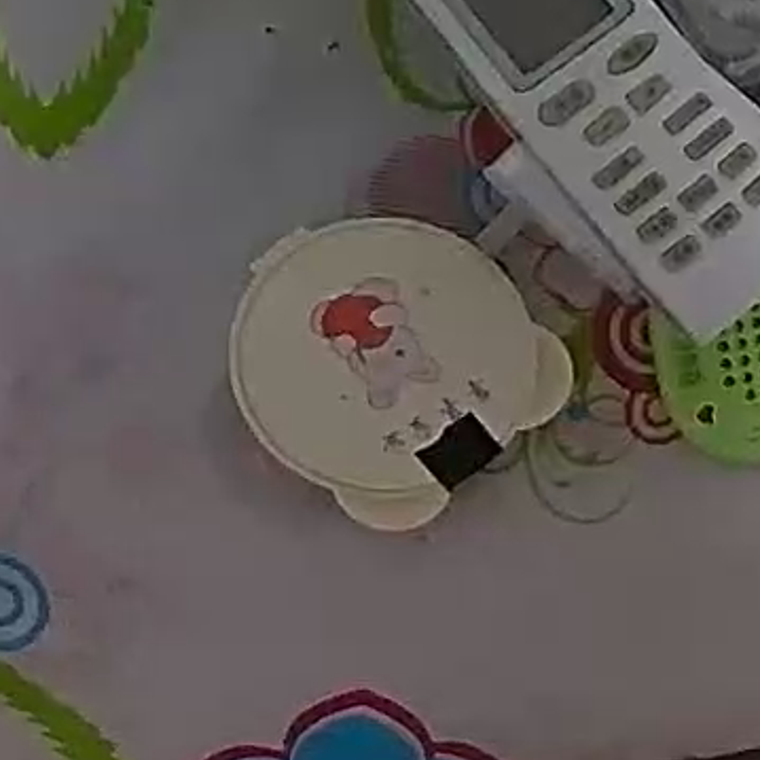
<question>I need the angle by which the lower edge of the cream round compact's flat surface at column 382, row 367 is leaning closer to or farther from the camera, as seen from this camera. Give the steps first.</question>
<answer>Normal (right, down, forward): [0.01, 0.03, -1.00]
Result: 1° farther from the camera</answer>
